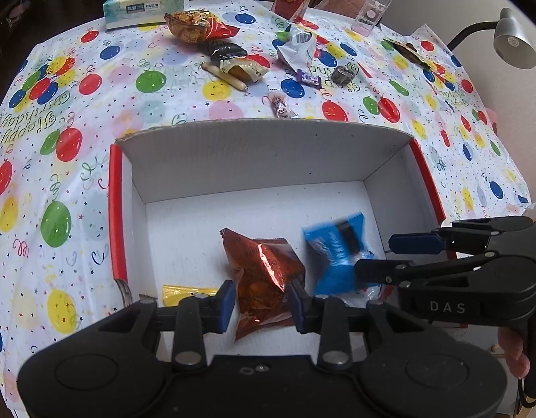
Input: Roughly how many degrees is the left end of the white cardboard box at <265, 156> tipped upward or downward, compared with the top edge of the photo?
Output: 4 degrees down
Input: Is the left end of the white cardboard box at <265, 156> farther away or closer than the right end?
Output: closer
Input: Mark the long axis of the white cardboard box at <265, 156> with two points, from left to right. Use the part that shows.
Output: <119, 176> and <413, 154>
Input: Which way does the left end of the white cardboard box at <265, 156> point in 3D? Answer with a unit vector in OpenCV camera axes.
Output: (-0.95, 0.13, -0.29)
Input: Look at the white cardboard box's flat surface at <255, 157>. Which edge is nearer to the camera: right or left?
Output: left
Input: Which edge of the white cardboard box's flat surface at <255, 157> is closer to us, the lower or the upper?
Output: upper
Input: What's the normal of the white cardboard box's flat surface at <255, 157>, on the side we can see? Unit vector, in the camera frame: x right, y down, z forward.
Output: (0.24, 0.90, -0.36)
